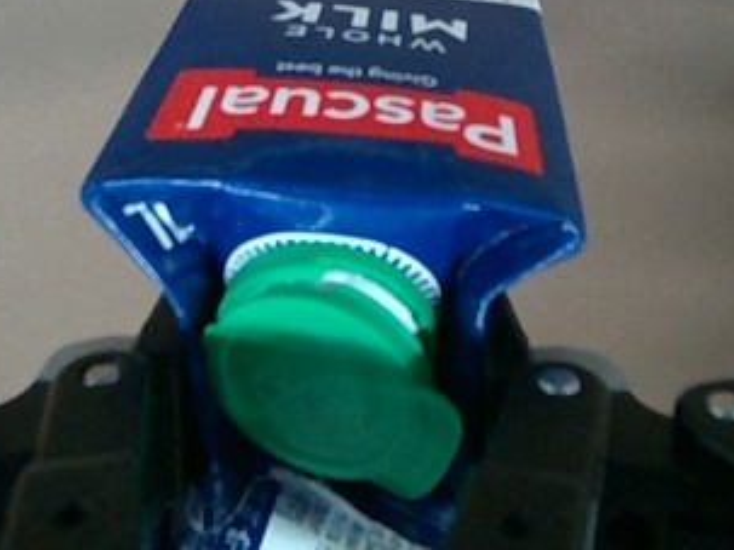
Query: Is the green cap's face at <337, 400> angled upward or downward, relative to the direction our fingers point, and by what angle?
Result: 15° downward
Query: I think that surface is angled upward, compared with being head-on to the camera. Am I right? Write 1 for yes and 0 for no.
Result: 0
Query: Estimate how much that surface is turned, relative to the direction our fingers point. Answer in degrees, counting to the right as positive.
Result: -10
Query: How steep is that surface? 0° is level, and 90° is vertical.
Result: 14°
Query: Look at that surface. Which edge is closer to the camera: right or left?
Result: the right edge
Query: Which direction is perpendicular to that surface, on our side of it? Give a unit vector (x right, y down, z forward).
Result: x=-0.20, y=0.60, z=-0.77
